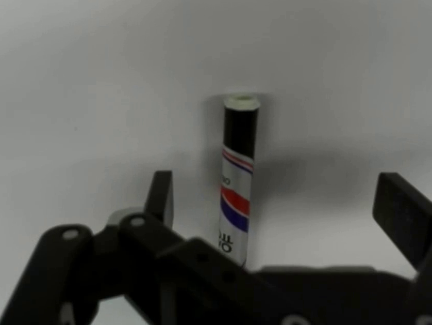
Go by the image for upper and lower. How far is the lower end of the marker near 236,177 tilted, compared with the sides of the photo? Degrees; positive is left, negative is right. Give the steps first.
Ends: lower 232,265; upper 240,94
Result: 3
